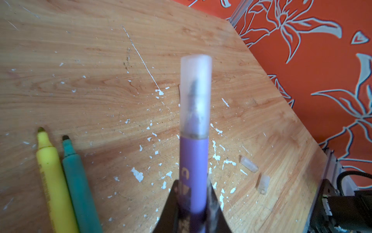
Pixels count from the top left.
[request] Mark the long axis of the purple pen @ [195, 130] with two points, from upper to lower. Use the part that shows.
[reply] [195, 54] and [194, 219]
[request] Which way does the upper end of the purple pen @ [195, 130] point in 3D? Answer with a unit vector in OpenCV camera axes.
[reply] x=0.00, y=-0.99, z=-0.12
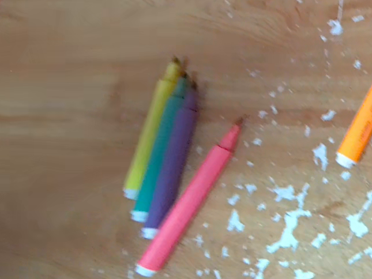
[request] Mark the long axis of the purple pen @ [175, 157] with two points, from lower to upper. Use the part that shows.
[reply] [151, 238] and [197, 83]
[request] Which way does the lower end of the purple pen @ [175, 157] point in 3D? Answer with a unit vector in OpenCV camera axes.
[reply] x=-0.21, y=0.94, z=-0.28
